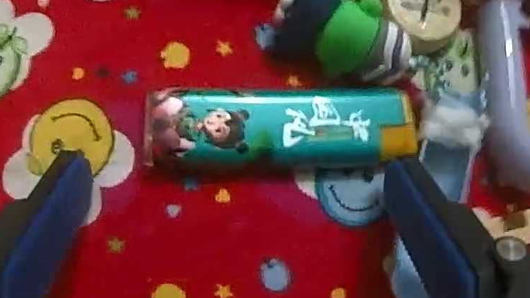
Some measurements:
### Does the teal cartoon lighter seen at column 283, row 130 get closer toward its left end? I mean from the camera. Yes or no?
yes

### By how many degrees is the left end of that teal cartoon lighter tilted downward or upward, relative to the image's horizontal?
0°

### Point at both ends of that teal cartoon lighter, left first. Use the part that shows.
column 148, row 128 and column 416, row 126

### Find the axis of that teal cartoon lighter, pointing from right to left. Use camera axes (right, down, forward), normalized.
x=-0.98, y=0.00, z=-0.18

